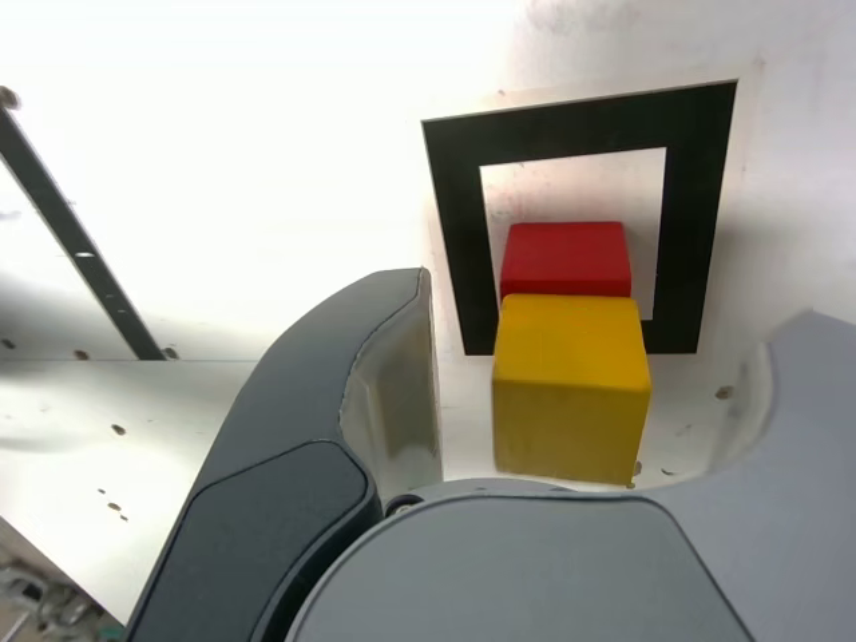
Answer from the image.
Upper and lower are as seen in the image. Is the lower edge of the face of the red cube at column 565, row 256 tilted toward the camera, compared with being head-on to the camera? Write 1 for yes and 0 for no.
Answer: 1
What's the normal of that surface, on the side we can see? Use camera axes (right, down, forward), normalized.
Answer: (-0.13, -0.79, -0.59)
